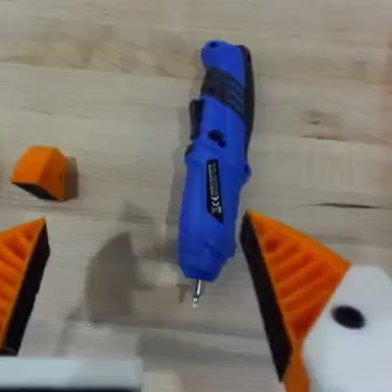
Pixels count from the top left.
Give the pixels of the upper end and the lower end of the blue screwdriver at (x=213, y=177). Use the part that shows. (x=233, y=41) and (x=195, y=307)
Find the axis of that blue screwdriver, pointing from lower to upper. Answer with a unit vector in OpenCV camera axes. [0.14, -0.96, 0.22]
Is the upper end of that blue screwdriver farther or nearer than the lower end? farther
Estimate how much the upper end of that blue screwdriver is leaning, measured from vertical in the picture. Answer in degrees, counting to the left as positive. -8
